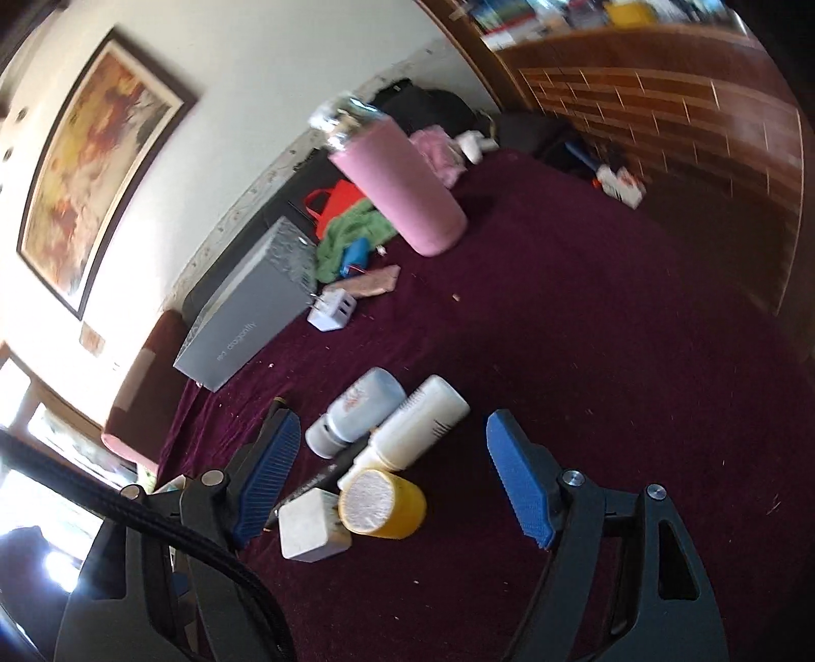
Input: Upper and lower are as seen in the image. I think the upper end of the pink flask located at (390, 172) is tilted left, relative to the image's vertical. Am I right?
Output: yes
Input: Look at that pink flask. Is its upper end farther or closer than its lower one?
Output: closer
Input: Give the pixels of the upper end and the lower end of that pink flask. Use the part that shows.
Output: (326, 101) and (449, 248)
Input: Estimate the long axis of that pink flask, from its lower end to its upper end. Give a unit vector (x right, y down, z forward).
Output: (-0.58, -0.57, -0.58)
